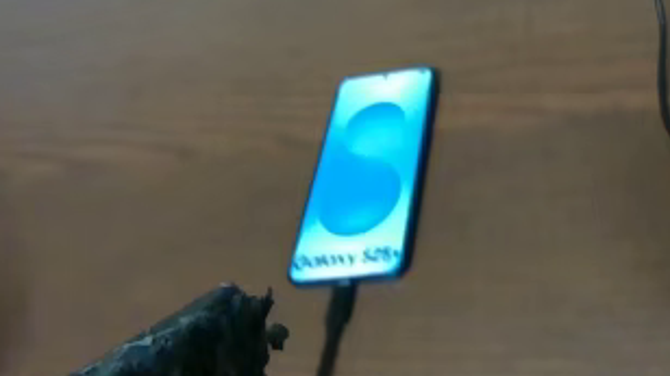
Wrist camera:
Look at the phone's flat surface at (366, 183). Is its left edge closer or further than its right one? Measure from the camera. Further
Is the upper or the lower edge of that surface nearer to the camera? Lower
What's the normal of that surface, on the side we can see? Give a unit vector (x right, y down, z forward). (-0.45, -0.51, -0.73)
